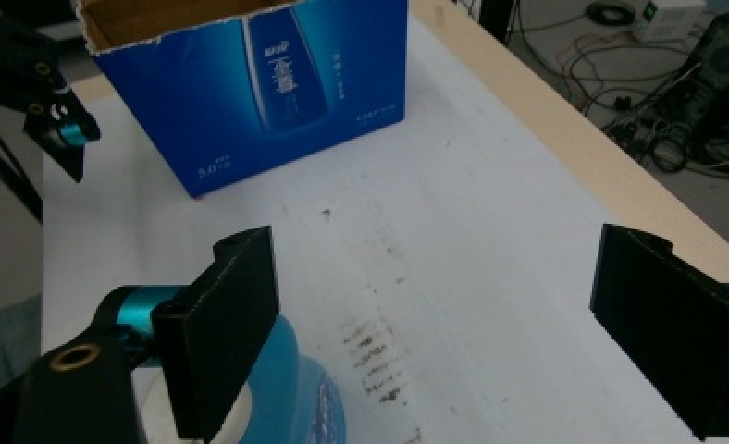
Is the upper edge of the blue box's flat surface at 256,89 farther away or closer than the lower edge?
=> closer
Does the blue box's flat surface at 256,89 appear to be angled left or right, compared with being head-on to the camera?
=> right
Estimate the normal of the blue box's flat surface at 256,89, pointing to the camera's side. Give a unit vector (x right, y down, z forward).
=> [0.41, 0.74, -0.53]
